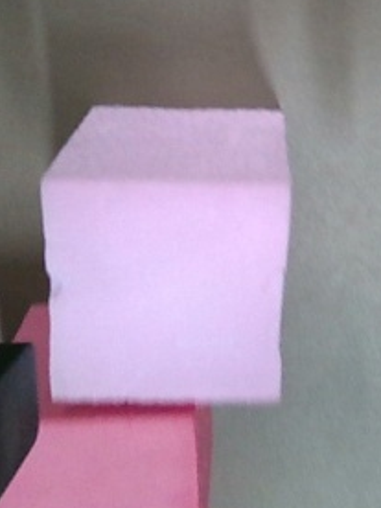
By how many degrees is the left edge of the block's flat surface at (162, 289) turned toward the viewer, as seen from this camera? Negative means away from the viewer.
-4

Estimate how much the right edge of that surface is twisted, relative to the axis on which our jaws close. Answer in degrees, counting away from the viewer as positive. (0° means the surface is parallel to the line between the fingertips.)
6

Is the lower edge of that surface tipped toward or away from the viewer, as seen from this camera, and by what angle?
27 degrees away

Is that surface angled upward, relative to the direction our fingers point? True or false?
False

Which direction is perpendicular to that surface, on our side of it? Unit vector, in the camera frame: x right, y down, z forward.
(-0.02, 0.41, -0.91)

